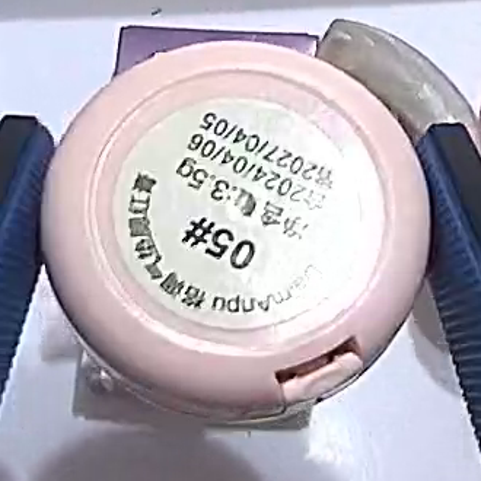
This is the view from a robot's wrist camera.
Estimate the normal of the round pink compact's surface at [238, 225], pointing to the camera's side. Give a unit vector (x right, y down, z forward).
[0.06, -0.28, -0.96]

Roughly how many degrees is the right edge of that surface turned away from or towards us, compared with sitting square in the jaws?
Away by 1°.

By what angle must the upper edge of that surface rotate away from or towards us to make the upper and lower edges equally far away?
Turn it towards us by 17°.

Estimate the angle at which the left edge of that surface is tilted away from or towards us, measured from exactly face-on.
Towards by 3°.

